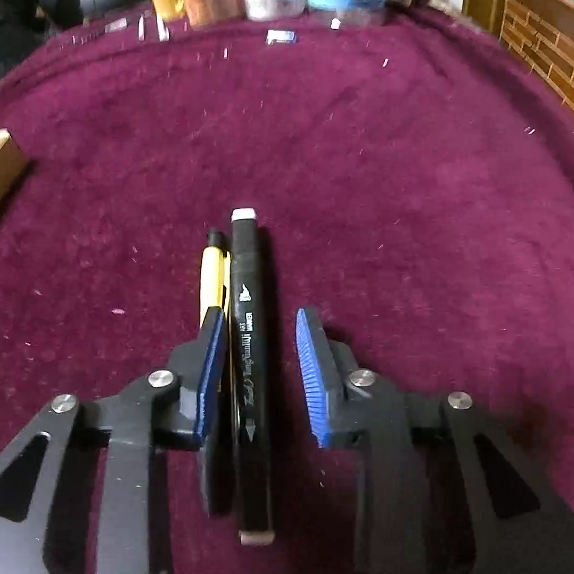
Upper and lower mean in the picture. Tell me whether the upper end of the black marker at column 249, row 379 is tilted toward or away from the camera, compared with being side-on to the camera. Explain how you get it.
Ends: upper column 244, row 208; lower column 257, row 545
Axis, lower to upper (right, down, forward): [-0.09, -0.88, 0.46]
Result: away
